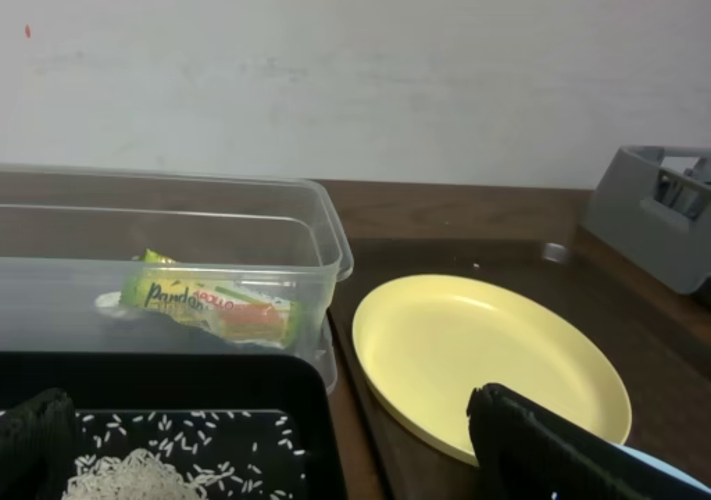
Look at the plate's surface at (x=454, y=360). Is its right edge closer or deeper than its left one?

Deeper.

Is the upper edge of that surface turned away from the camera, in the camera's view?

Yes.

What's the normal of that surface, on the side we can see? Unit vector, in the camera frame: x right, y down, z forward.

[0.18, -0.83, -0.53]

